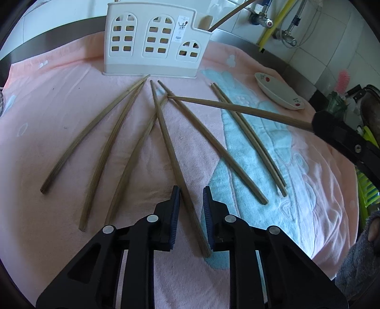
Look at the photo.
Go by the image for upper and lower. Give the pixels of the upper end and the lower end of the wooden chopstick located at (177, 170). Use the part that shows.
(150, 80) and (208, 257)
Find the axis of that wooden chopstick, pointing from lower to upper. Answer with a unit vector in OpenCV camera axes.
[-0.32, -0.82, 0.47]
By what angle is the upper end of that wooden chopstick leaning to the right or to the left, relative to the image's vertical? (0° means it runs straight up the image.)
18° left
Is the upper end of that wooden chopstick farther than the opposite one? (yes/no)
yes
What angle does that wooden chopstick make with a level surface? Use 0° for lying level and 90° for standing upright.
1°
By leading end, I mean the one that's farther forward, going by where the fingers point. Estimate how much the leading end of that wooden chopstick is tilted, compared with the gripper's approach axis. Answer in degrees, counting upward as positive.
45
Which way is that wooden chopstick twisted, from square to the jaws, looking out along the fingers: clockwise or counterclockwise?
CCW
